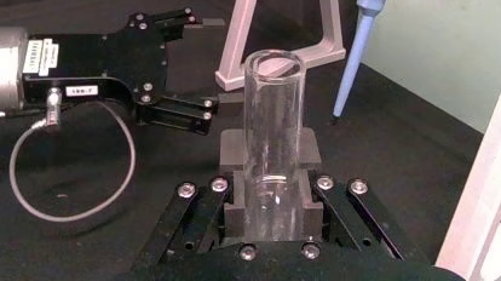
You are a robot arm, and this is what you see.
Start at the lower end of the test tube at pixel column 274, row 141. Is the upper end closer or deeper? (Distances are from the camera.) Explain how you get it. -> Ends: upper column 277, row 50; lower column 270, row 242
Axis, lower to upper (right, down, forward): x=0.02, y=-0.87, z=-0.50
Result: closer
